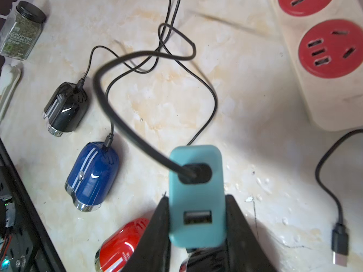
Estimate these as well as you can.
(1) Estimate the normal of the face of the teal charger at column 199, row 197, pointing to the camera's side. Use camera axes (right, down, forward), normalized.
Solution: (-0.13, -0.11, -0.99)
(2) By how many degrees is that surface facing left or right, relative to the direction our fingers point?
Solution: Left by 3 degrees
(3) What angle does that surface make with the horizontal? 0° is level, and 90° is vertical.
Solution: 25 degrees
